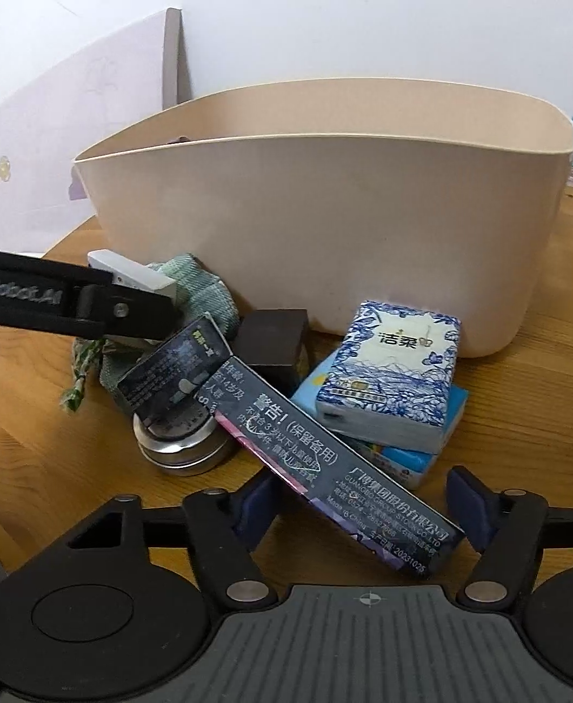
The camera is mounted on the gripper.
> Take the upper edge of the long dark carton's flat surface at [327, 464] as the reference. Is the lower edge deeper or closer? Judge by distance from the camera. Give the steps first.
Normal (right, down, forward): [0.01, -0.66, -0.75]
Result: Closer.
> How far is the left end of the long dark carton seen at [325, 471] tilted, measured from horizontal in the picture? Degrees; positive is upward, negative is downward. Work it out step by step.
Ends: left [211, 374]; right [444, 561]
Result: 39
